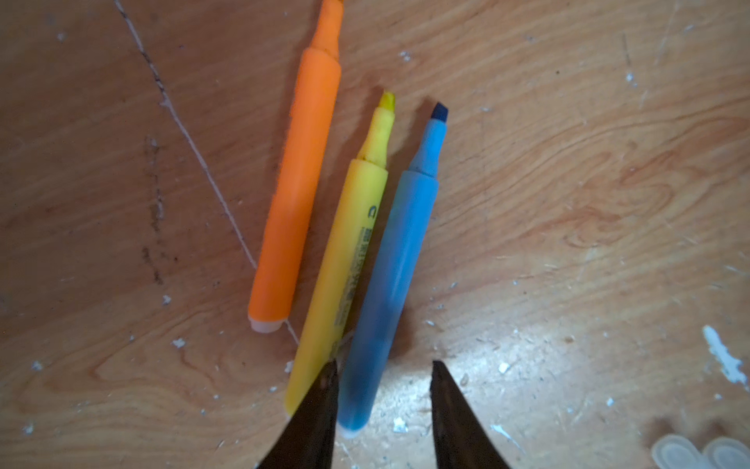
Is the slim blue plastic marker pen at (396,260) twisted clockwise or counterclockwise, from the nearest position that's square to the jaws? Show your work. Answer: Ends: upper (443,104); lower (343,436)
Axis, lower to upper (right, down, forward): x=0.31, y=-0.95, z=-0.04
Fingers: x=0.01, y=-0.48, z=0.88
Result: Clockwise.
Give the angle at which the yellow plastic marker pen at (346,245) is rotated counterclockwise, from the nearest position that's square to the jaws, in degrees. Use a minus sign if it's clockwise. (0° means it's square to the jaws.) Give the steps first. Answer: Ends: upper (390,92); lower (298,417)
Axis, lower to upper (right, down, forward): x=0.29, y=-0.95, z=-0.08
Fingers: x=0.01, y=-0.48, z=0.88
Result: -19
